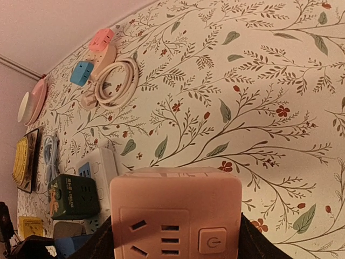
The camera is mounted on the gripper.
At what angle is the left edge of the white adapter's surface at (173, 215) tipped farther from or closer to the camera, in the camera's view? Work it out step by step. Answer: Normal (right, down, forward): x=-0.02, y=-0.15, z=-0.99
Result: Farther by 1°
